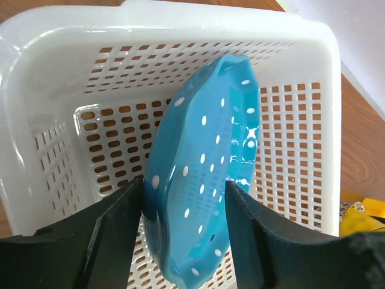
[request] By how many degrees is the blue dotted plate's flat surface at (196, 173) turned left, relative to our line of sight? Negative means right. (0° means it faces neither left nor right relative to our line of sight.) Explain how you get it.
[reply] Normal (right, down, forward): x=0.84, y=0.18, z=-0.51
Result: -61
